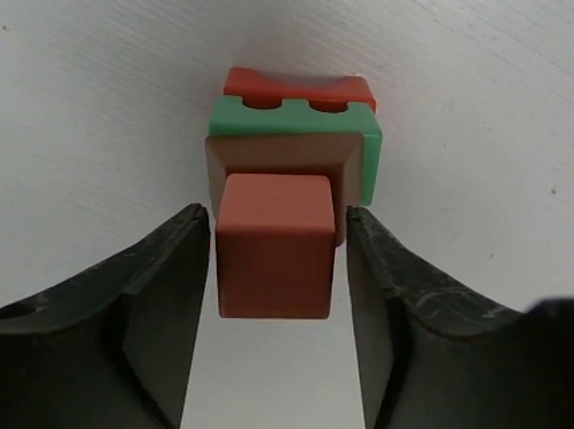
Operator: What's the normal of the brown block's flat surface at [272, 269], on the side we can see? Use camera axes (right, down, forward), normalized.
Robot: (-0.01, 0.50, -0.86)
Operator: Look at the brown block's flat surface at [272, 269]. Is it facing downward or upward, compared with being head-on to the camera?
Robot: downward
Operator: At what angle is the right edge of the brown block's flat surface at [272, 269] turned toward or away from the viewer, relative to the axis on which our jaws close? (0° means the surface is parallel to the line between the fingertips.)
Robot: away from the viewer by 1°
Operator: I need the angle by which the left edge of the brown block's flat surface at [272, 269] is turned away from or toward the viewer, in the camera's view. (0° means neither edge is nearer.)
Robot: away from the viewer by 2°
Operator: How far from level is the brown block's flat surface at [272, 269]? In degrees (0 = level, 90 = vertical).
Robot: 2°
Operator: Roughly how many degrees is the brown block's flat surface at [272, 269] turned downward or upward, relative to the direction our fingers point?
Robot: upward by 27°
